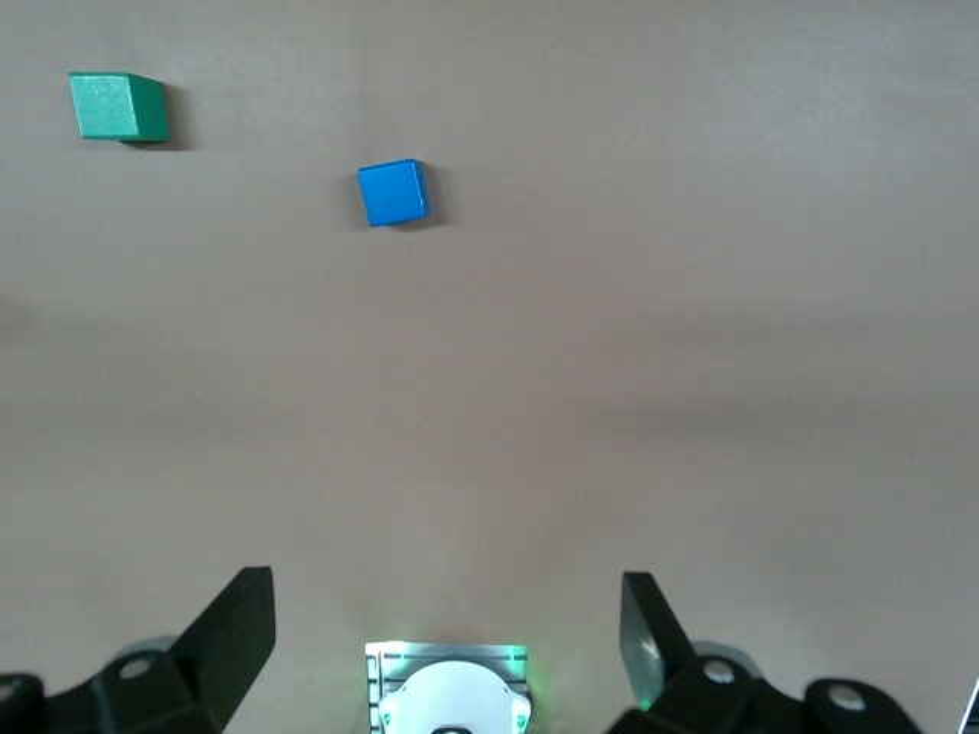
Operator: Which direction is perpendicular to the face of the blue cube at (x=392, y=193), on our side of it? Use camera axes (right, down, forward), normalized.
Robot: (0.01, 0.31, -0.95)
